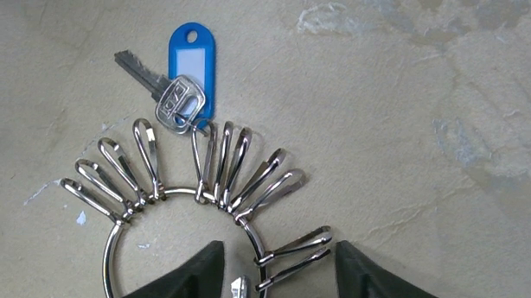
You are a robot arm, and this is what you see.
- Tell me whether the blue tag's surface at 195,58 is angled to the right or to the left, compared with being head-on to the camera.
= left
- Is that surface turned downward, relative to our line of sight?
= no
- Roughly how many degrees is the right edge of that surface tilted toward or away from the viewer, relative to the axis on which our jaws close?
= 10° toward
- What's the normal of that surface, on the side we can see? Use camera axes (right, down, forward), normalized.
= [-0.22, -0.11, -0.97]
